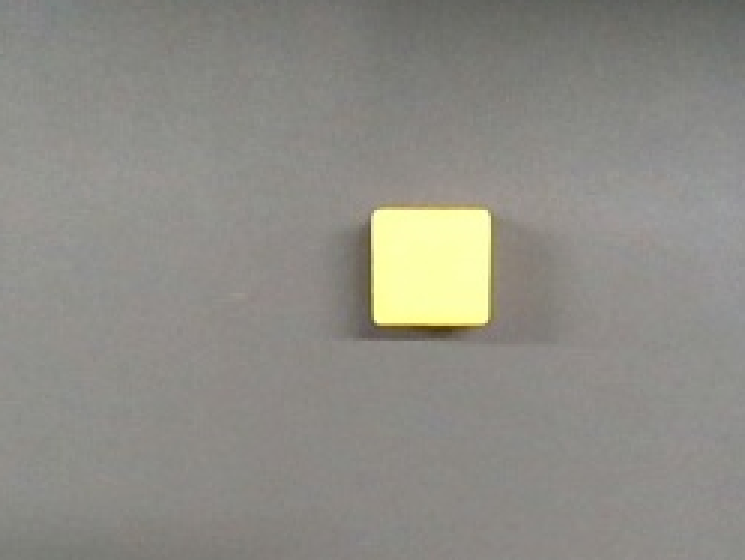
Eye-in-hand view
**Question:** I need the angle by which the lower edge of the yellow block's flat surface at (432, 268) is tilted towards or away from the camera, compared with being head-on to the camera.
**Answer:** Towards the camera by 2 degrees

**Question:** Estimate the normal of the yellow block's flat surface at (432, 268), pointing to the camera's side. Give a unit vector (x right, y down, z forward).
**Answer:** [-0.03, -0.02, -1.00]

